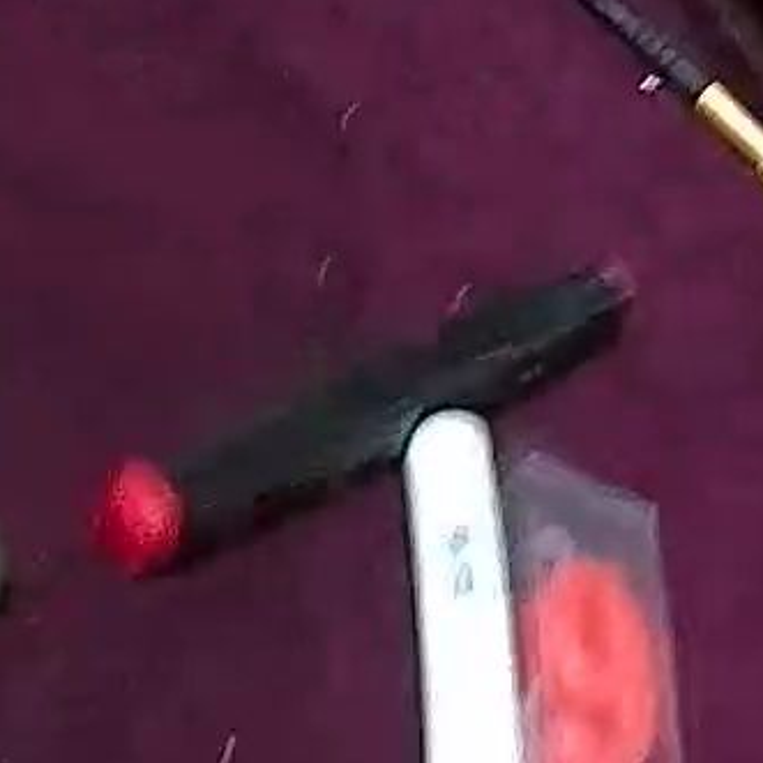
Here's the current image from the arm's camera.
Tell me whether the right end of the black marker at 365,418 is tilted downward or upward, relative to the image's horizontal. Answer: Up.
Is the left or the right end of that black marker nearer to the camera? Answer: Left.
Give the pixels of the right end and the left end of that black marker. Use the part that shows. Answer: 624,283 and 102,551
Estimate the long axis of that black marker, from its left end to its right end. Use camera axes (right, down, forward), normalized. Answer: (0.61, -0.29, 0.74)
